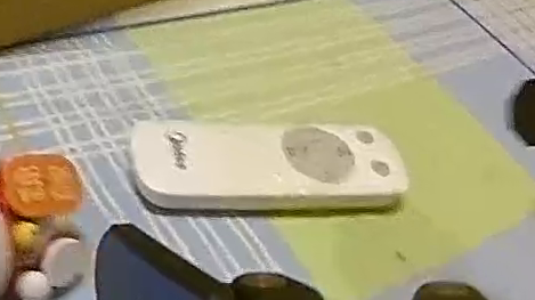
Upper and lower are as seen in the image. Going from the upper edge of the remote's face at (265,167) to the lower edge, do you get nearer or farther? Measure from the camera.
nearer

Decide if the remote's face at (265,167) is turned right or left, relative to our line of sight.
right

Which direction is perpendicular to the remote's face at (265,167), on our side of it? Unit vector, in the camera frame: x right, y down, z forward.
(0.30, -0.69, -0.66)

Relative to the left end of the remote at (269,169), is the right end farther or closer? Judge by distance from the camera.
farther

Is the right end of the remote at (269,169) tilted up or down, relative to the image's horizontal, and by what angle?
down by 3°

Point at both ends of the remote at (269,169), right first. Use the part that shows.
(408,174) and (129,161)

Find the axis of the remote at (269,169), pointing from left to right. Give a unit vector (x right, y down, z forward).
(0.93, 0.06, 0.37)

